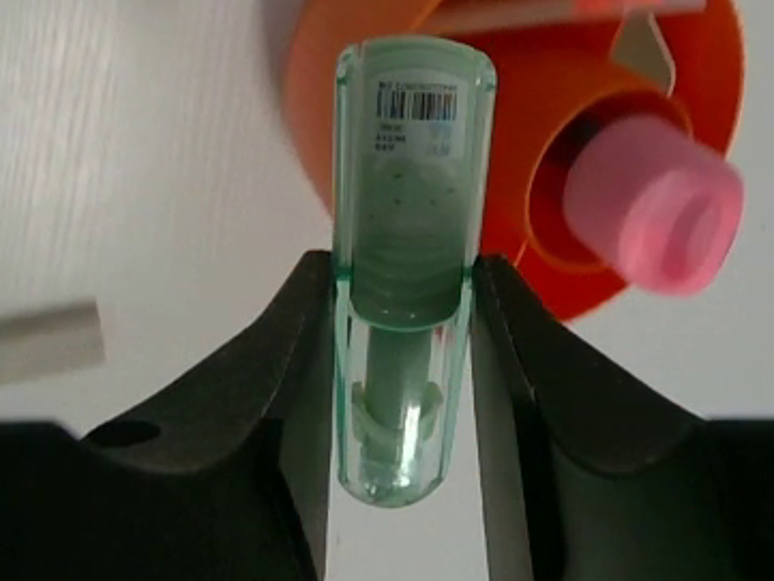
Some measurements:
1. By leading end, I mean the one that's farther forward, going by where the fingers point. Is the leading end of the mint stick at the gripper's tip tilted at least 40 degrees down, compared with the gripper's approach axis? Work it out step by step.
Ends: upper (416,36); lower (391,507)
Axis, lower to upper (right, down, forward): x=0.04, y=-0.90, z=-0.44
Fingers: x=0.01, y=-0.86, z=0.51
Result: no
